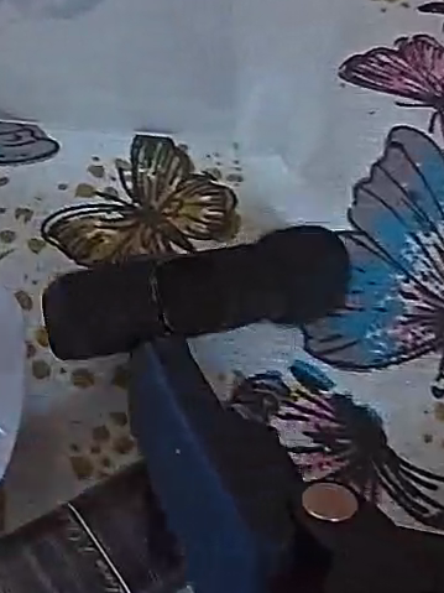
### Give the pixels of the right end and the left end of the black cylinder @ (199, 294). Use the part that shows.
(352, 262) and (44, 322)

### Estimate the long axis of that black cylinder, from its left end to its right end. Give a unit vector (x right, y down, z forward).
(0.97, -0.18, 0.14)

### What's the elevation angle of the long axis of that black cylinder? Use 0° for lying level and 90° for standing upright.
7 degrees.

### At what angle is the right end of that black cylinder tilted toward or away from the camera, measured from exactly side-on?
Away by 7 degrees.

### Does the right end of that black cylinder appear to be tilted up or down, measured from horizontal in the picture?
Up.

